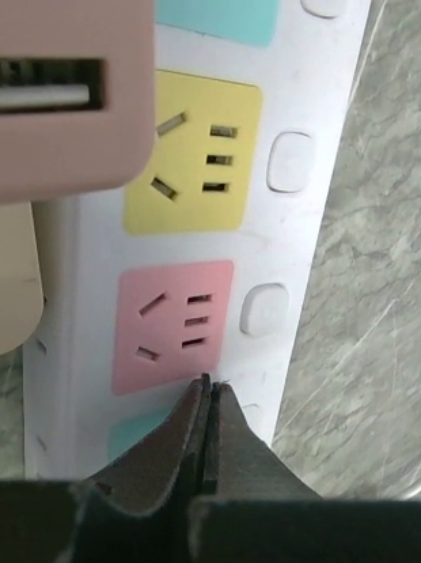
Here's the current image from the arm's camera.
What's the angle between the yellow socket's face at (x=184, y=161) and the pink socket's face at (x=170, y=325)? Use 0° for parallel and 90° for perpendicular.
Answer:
0 degrees
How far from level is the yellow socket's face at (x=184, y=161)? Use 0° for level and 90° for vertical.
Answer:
1 degree
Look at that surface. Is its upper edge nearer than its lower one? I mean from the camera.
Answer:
yes
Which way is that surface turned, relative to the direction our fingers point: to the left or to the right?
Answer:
right
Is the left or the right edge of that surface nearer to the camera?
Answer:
left
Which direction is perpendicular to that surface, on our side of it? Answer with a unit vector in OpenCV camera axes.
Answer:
(0.61, 0.35, -0.71)
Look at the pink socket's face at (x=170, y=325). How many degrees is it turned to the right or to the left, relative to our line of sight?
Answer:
right by 38 degrees
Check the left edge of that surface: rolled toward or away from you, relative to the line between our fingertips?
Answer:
toward
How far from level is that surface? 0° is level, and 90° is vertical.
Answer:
1 degree
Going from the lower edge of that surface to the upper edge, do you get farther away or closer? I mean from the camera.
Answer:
closer
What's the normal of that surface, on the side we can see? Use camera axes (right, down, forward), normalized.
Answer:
(0.61, 0.34, -0.71)
